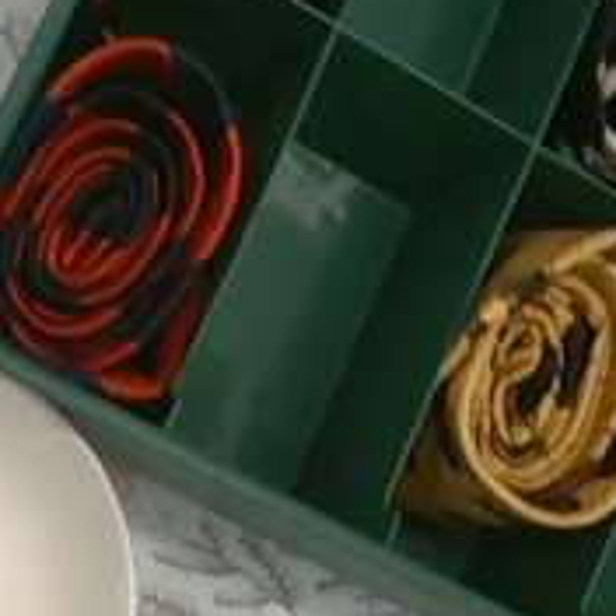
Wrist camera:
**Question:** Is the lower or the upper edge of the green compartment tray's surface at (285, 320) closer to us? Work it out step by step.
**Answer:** Normal (right, down, forward): x=0.38, y=-0.18, z=-0.90
Result: The lower edge

